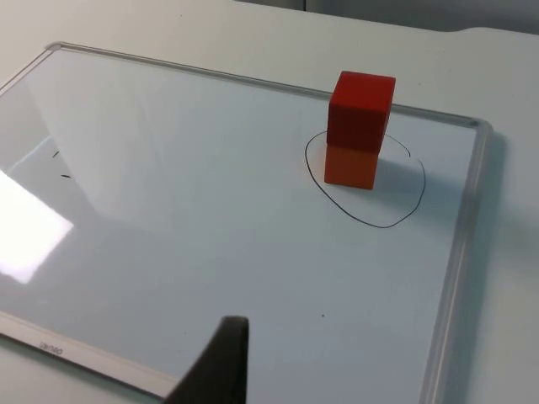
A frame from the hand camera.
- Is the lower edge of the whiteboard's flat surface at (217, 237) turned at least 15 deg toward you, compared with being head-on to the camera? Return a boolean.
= true
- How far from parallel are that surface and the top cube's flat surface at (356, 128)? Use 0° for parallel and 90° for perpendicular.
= 89 deg
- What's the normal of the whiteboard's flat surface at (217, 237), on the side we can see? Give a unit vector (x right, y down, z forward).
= (-0.05, -0.68, -0.73)
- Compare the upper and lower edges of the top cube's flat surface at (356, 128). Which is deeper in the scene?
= lower
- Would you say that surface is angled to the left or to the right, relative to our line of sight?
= left
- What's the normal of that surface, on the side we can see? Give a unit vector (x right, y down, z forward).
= (-0.26, 0.73, -0.63)
